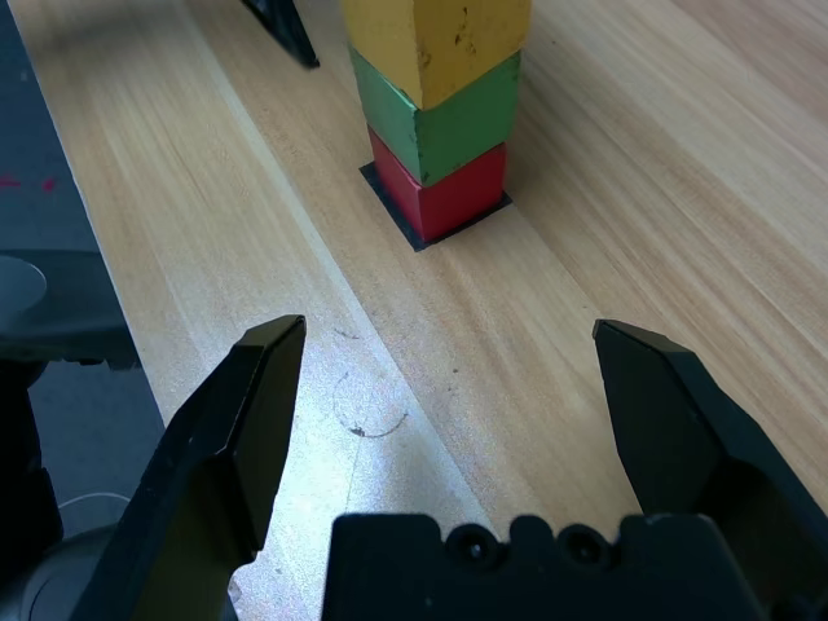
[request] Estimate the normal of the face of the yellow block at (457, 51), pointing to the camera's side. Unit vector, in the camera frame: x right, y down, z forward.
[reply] (0.51, 0.77, -0.38)
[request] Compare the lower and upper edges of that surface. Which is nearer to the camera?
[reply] Upper.
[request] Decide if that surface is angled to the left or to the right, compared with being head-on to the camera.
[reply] Right.
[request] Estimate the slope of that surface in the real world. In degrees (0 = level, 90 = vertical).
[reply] 90°.
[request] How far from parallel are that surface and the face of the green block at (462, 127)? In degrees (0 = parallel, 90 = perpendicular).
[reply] 3°.
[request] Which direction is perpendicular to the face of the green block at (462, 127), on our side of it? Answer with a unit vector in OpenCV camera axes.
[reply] (0.47, 0.80, -0.38)
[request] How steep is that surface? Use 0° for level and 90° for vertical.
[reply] 90°.
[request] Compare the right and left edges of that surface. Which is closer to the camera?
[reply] Left.
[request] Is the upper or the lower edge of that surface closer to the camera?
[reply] Upper.
